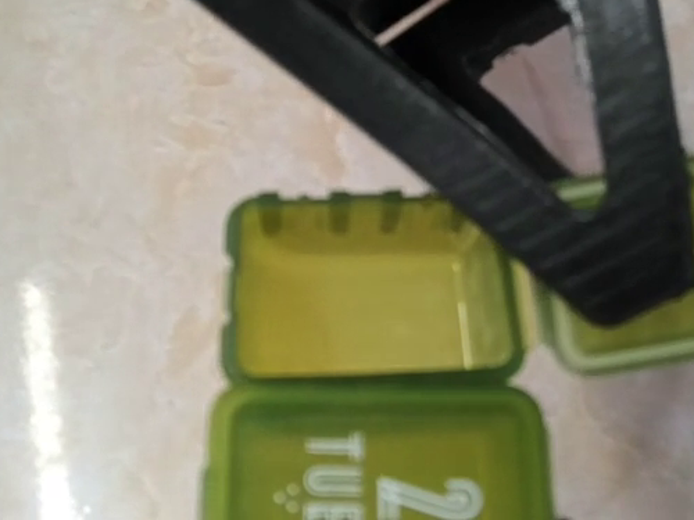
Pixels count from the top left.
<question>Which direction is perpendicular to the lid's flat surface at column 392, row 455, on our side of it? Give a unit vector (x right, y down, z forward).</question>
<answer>[0.11, -0.33, -0.94]</answer>
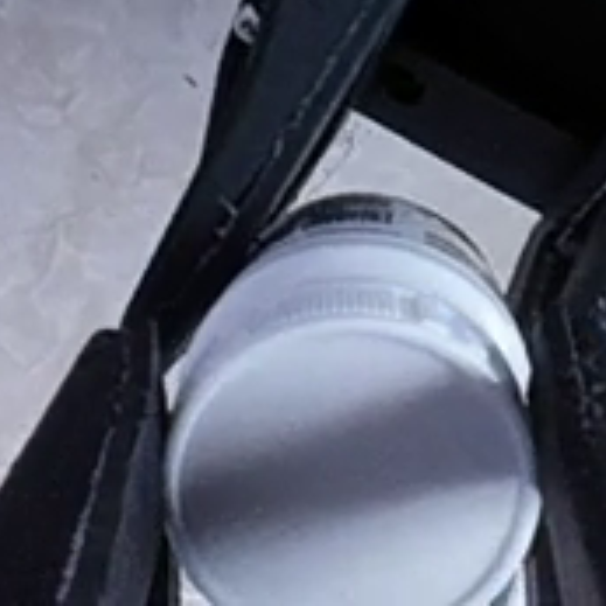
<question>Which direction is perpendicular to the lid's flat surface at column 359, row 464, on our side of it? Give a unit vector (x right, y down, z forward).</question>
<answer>[-0.01, 0.22, -0.98]</answer>
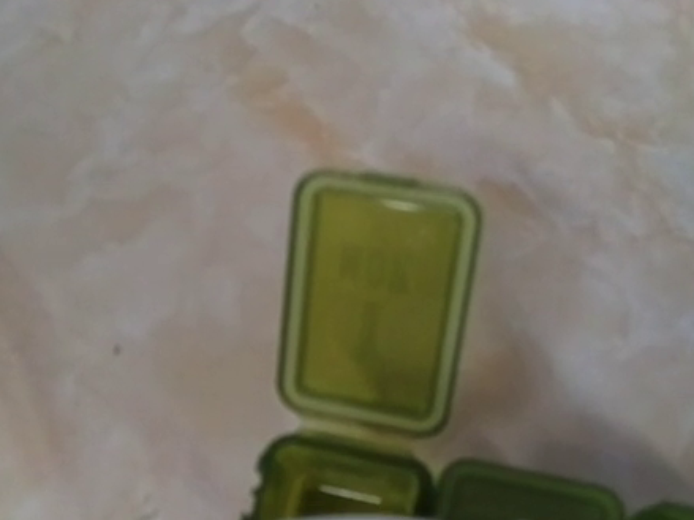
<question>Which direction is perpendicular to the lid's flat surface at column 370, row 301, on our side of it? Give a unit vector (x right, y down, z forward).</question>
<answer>[-0.22, 0.22, -0.95]</answer>
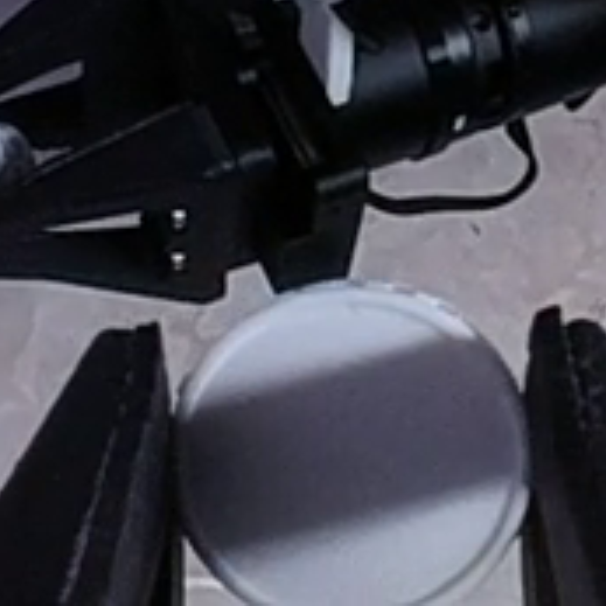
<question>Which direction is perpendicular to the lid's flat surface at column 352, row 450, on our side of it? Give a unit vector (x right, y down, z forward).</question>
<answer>[-0.02, -0.05, -1.00]</answer>
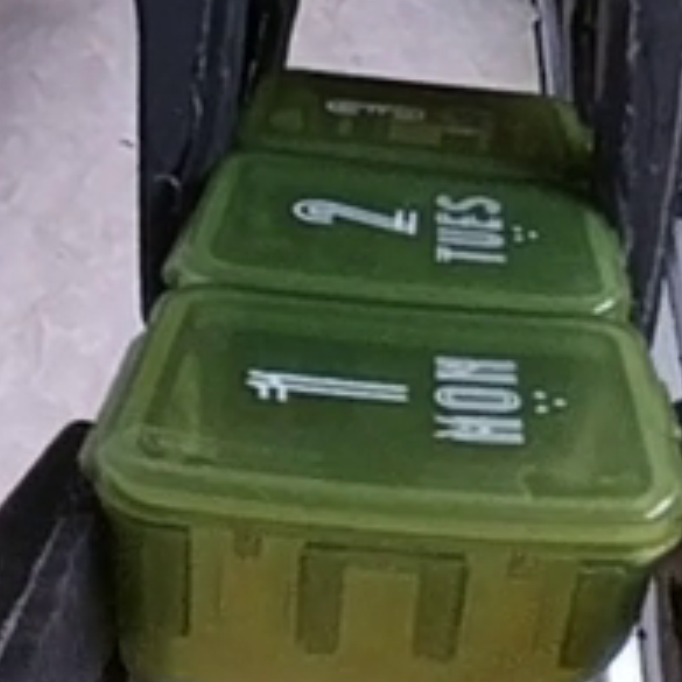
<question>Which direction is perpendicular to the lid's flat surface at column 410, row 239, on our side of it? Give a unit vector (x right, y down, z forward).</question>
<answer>[0.07, -0.78, -0.62]</answer>
